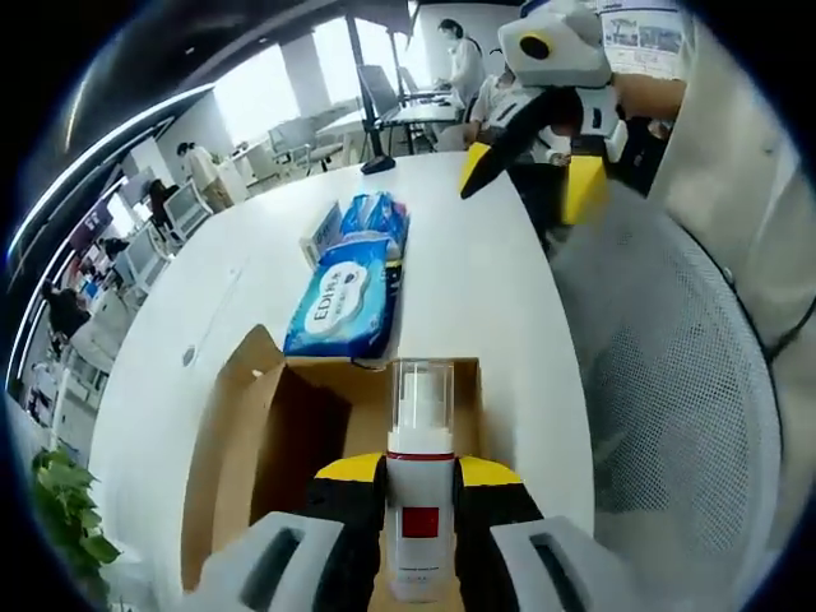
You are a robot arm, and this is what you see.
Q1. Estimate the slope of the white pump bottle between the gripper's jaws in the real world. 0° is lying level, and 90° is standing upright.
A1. 16°.

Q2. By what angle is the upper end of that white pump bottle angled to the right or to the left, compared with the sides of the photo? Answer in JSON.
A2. {"direction": "right", "degrees": 2}

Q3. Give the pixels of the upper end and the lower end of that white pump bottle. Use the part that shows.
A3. column 425, row 360 and column 416, row 601

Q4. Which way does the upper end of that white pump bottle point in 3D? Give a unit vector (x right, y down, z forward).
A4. (0.05, -0.91, 0.41)

